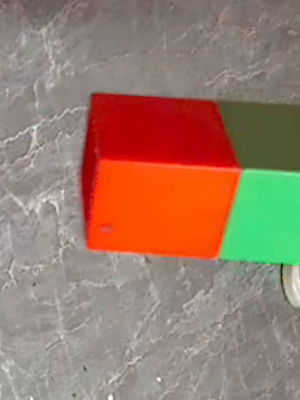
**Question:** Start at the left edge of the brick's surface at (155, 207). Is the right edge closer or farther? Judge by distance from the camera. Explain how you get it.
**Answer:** Normal (right, down, forward): x=0.15, y=0.58, z=-0.80
Result: farther

